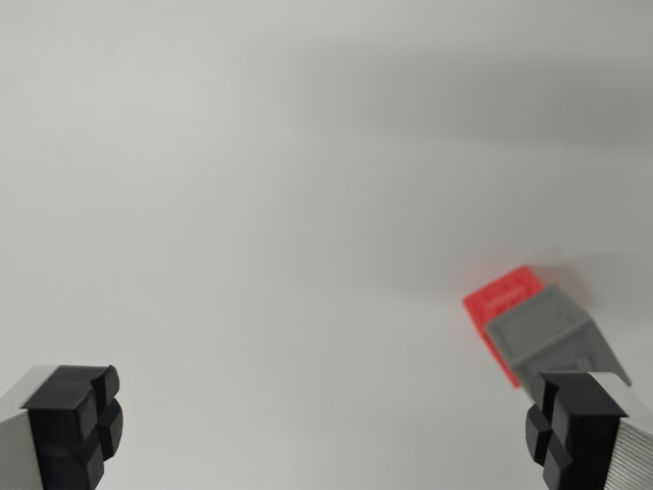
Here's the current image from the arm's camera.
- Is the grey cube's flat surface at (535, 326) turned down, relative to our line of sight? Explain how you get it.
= Normal (right, down, forward): x=-0.59, y=-0.77, z=-0.23
Result: No.
